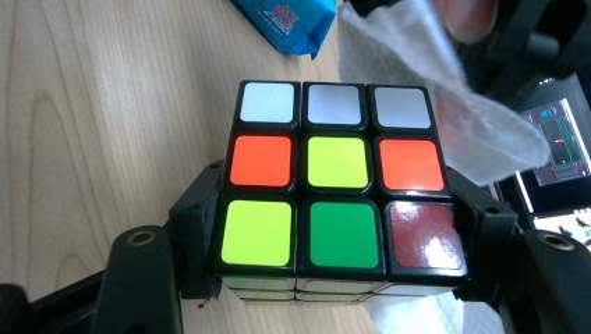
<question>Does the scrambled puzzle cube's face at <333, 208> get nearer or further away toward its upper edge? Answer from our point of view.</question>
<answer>further away</answer>
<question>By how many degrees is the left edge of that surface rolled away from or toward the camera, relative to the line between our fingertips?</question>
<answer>away by 2 degrees</answer>
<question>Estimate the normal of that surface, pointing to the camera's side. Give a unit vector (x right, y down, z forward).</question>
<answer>[-0.02, -0.50, -0.86]</answer>
